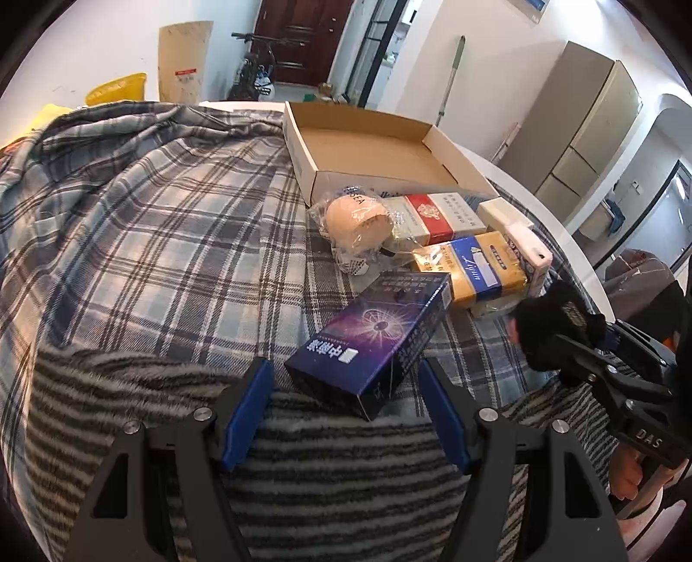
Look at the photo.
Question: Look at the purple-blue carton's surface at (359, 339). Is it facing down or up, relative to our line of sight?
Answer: up

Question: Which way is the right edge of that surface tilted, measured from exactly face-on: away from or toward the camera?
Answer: toward the camera

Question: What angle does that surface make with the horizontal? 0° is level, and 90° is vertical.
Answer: 39°

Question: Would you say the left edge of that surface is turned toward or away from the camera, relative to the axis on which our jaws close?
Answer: away from the camera

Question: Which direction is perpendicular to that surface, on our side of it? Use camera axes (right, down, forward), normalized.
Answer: x=-0.23, y=-0.87, z=-0.42

